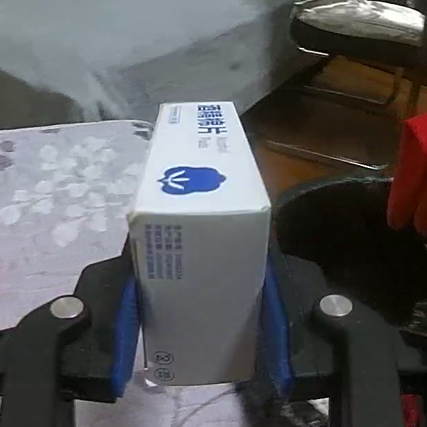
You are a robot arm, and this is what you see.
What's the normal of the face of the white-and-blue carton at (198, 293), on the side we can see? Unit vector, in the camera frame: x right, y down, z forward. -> (0.04, 0.44, -0.90)
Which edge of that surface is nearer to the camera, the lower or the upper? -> The upper edge.
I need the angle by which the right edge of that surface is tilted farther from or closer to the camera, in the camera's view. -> Farther from the camera by 1 degree.
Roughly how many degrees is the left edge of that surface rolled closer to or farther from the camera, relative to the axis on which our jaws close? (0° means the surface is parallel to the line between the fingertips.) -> 0 degrees.
